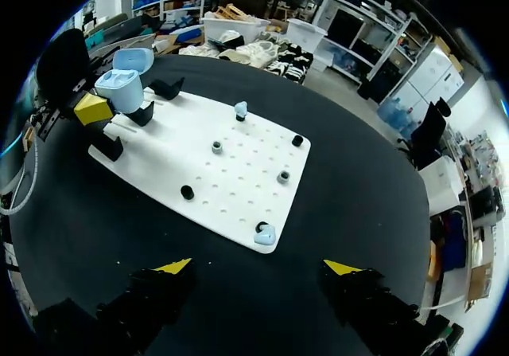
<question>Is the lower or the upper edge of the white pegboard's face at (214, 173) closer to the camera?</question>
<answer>The lower edge</answer>
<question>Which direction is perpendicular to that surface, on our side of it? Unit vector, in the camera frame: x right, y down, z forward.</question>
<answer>(0.17, -0.44, -0.88)</answer>
